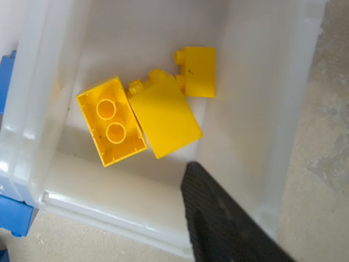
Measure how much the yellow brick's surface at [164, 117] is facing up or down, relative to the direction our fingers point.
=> 25 degrees up
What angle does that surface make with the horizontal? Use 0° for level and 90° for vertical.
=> 4 degrees
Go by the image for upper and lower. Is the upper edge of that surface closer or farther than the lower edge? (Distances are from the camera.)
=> Closer
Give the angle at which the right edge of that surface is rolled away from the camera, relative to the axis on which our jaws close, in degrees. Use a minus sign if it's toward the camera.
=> -4
